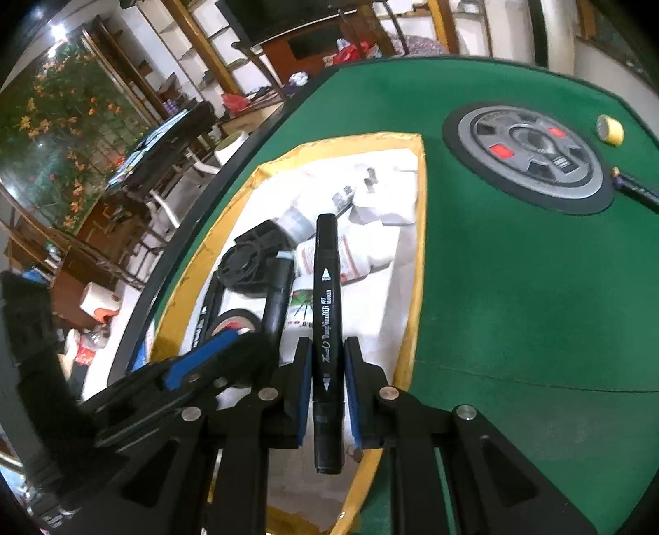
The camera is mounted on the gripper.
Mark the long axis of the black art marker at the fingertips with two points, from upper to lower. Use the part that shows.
column 326, row 213 and column 329, row 474

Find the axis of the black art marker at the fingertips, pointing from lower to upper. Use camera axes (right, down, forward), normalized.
[-0.01, -0.84, 0.54]

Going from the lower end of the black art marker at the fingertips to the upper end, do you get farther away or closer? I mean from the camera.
Farther away.

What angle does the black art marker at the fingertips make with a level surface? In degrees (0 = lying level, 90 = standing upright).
0 degrees.

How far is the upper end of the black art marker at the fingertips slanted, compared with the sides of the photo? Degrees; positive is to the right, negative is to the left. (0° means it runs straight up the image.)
-1

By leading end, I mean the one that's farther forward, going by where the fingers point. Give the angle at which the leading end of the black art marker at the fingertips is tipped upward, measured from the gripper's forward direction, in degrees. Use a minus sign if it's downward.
44

